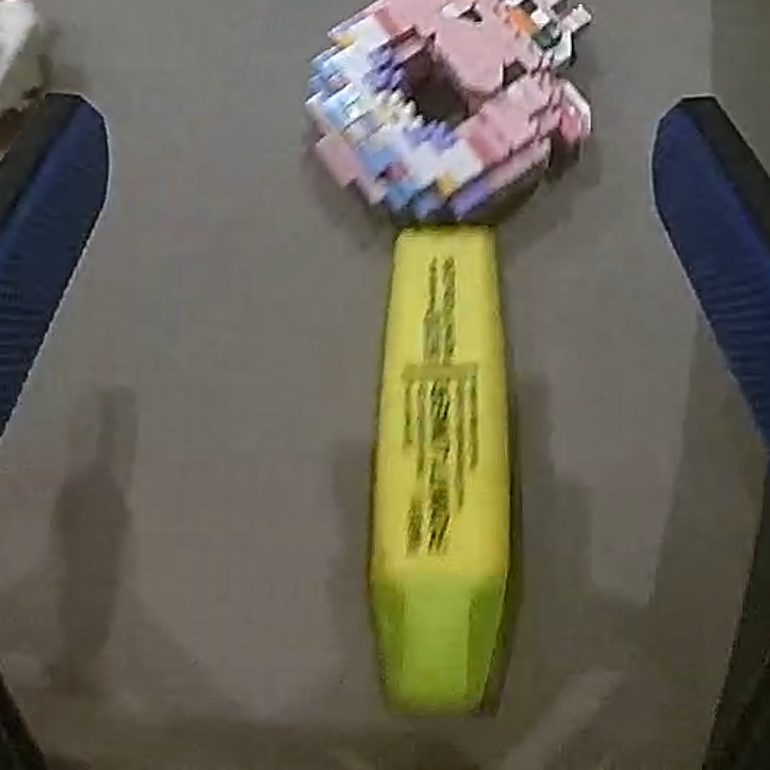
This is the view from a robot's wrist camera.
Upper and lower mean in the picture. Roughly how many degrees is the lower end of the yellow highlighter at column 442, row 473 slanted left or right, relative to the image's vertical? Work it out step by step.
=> Ends: lower column 439, row 713; upper column 440, row 227
Result: 0°
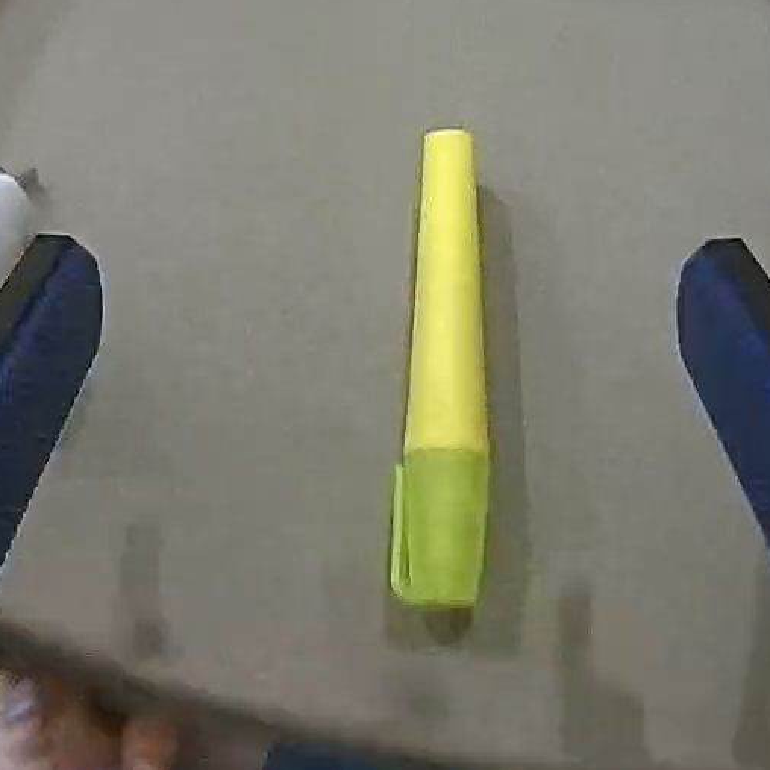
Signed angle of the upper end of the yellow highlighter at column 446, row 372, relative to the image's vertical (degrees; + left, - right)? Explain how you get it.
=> Ends: upper column 449, row 128; lower column 439, row 614
Result: -1
